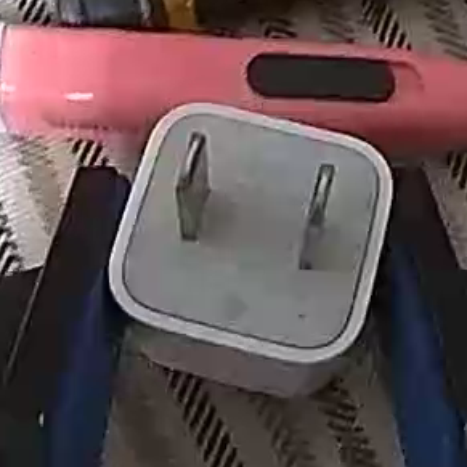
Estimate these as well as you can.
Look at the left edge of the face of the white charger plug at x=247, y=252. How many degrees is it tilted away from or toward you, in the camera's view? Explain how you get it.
Normal (right, down, forward): (-0.01, -0.26, -0.97)
Result: 0°.
